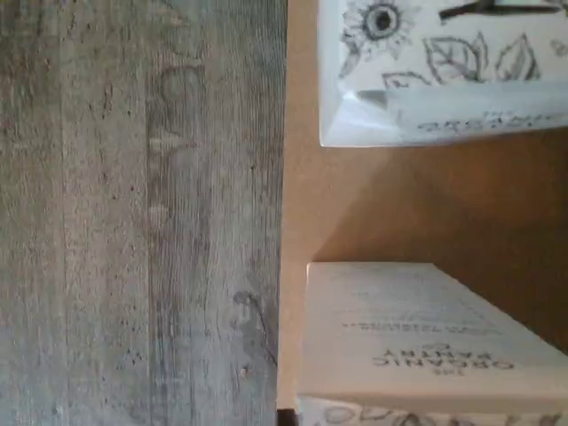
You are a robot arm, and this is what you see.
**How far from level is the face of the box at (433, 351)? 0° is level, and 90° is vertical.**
88 degrees.

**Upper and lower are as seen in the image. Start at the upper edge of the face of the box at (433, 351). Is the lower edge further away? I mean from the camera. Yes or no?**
No.

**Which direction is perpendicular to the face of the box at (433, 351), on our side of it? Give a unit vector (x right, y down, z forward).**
(0.01, -1.00, -0.05)

